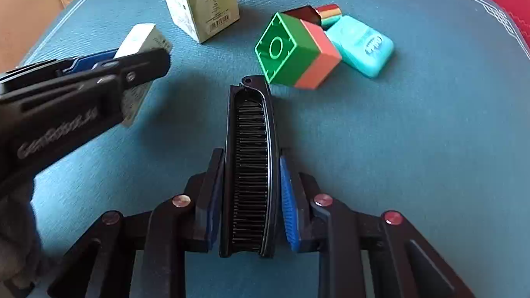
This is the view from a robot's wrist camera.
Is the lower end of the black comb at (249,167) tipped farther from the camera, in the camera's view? no
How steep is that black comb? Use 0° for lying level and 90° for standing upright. 2 degrees
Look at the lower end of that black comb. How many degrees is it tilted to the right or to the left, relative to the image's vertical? to the left by 1 degree
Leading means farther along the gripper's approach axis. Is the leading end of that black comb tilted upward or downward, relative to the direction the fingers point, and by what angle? upward by 41 degrees
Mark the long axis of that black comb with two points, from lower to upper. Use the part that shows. (247,258) and (251,75)
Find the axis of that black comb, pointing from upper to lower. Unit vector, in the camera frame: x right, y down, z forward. x=0.01, y=0.93, z=-0.36
